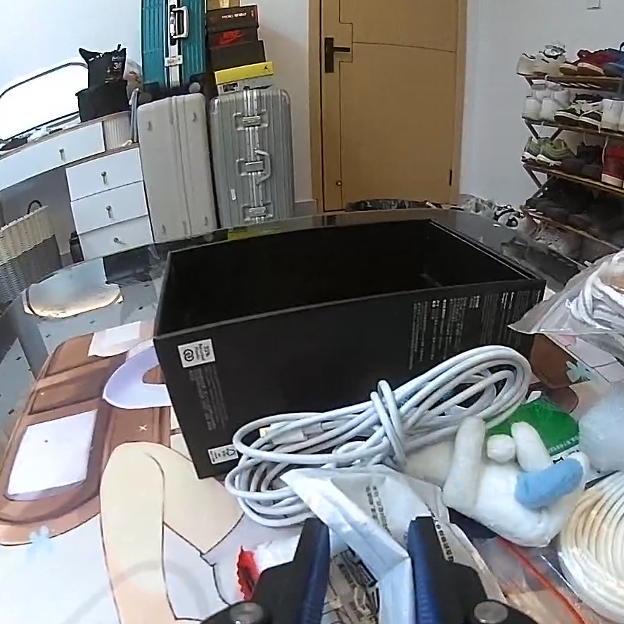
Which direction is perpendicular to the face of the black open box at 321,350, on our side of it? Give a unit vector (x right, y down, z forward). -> (0.25, 0.40, -0.88)
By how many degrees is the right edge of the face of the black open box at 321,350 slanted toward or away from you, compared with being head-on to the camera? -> 18 deg away from me.
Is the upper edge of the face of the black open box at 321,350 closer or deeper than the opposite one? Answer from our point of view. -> Closer.
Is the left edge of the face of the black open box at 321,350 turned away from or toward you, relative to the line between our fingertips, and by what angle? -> 21 deg toward me.
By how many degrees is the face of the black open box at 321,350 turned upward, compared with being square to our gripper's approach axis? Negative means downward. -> -24
